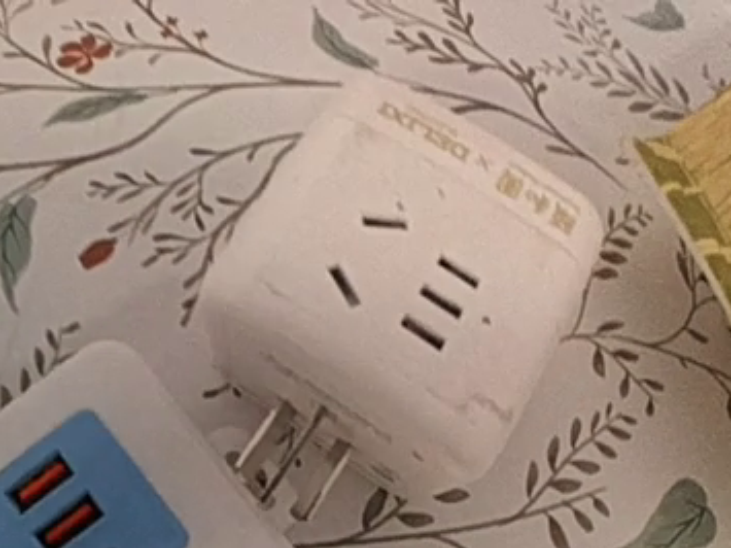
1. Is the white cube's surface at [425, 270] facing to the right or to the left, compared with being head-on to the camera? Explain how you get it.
Normal (right, down, forward): x=0.13, y=-0.37, z=-0.92
Result: right
